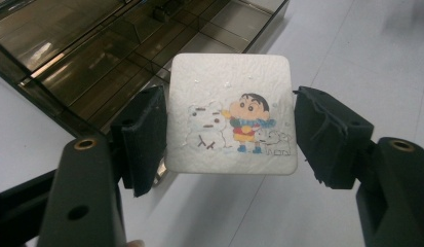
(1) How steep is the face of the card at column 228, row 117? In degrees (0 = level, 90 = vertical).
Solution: 14 degrees
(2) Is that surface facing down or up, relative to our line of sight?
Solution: Up
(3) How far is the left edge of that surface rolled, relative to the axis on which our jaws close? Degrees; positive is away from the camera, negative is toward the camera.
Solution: 1
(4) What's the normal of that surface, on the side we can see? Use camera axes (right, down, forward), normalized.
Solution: (-0.03, -0.27, -0.96)
